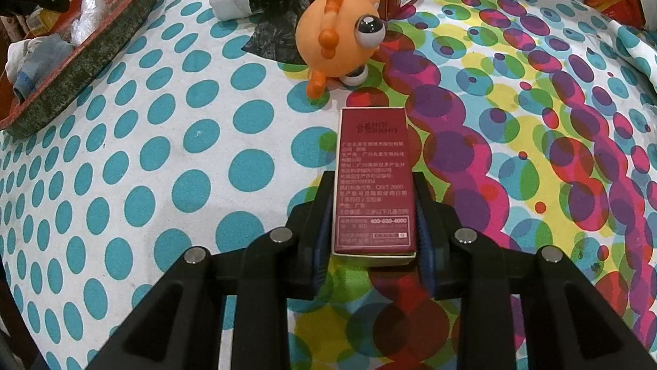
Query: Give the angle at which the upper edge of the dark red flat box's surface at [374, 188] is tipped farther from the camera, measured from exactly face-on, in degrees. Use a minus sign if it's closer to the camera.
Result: 23
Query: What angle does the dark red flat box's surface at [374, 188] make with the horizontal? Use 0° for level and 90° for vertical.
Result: 2°
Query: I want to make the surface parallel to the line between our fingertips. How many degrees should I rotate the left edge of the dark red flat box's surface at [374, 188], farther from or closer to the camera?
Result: Turn it 1° closer to the camera
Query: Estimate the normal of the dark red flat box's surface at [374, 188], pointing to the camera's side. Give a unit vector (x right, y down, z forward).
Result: (-0.14, -0.40, -0.91)
